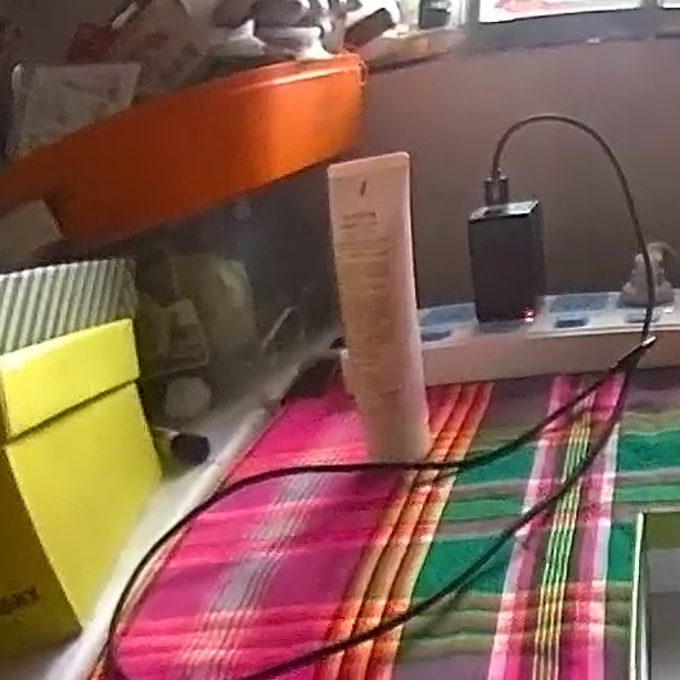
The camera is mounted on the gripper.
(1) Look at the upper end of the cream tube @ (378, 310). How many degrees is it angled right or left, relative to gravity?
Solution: 2 degrees right
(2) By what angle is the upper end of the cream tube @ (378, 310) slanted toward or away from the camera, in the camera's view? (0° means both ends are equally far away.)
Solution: 10 degrees toward
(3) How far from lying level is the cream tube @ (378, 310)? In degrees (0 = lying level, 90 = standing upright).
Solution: 84 degrees
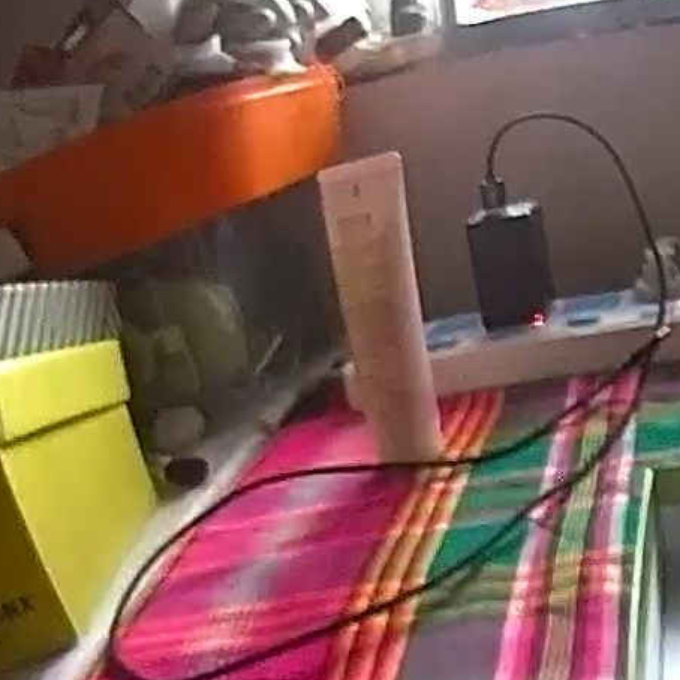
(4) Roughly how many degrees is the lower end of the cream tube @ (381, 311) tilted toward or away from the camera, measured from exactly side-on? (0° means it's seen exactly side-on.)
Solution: 6 degrees away
